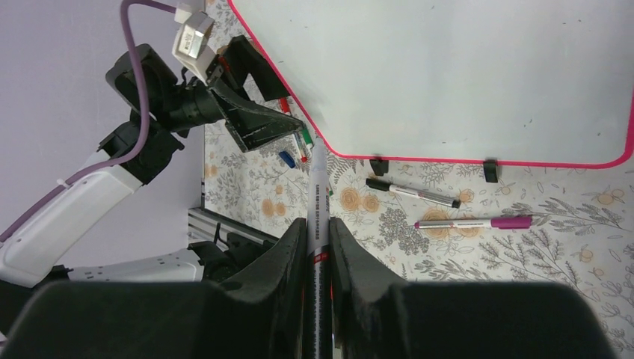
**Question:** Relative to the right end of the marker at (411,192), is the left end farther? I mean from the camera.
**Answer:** yes

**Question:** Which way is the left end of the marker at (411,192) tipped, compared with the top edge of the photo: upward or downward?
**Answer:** upward

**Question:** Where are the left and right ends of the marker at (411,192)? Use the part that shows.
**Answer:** (365,182) and (459,204)

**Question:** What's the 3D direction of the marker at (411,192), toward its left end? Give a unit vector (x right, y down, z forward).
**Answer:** x=-0.75, y=-0.19, z=0.63

